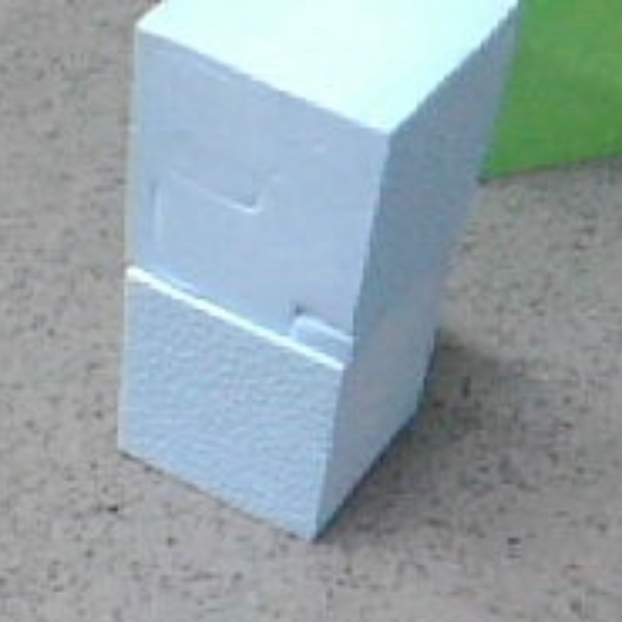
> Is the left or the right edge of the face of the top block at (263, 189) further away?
Left
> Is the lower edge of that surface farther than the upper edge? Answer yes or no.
Yes
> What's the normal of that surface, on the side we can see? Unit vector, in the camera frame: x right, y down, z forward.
(-0.49, 0.52, -0.70)
